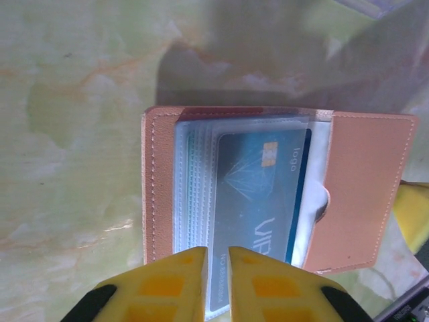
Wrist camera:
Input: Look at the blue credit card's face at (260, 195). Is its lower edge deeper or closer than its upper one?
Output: Deeper
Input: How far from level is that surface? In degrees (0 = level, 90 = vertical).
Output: 4 degrees
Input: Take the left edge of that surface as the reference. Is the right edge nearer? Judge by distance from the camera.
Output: No
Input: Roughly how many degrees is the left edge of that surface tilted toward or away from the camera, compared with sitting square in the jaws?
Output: Toward by 30 degrees
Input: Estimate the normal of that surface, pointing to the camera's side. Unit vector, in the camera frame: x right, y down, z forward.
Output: [0.48, 0.26, -0.84]
